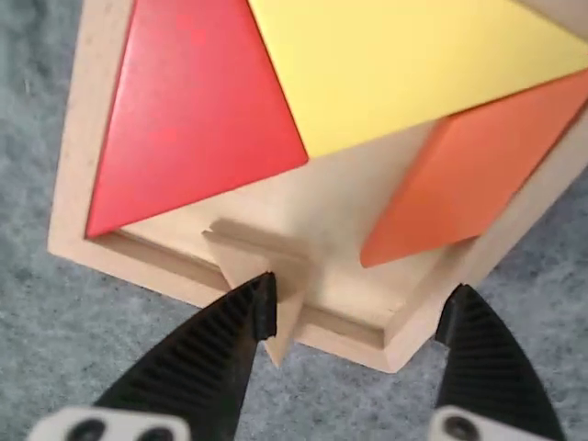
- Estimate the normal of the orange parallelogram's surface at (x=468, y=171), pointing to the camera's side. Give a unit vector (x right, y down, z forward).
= [-0.04, 0.52, -0.85]
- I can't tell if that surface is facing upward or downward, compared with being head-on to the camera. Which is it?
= down
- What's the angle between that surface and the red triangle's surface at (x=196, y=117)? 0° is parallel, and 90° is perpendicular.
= 1°
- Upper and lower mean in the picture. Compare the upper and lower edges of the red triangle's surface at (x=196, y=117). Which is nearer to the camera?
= upper
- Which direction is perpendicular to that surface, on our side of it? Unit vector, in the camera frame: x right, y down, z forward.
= [-0.05, 0.50, -0.86]
